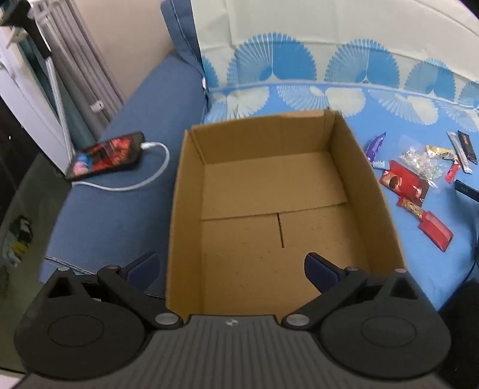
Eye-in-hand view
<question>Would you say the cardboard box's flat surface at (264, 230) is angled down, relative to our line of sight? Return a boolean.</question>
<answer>False</answer>
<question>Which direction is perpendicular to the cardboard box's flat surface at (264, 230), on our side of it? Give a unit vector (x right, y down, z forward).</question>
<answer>[-0.15, -0.56, -0.81]</answer>
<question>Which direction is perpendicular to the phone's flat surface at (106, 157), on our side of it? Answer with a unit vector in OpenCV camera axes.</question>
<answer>[-0.08, -0.54, -0.84]</answer>
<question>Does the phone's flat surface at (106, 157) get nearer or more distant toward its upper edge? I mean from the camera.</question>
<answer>More distant</answer>
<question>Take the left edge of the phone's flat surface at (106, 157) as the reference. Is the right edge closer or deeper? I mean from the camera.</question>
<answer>Closer</answer>
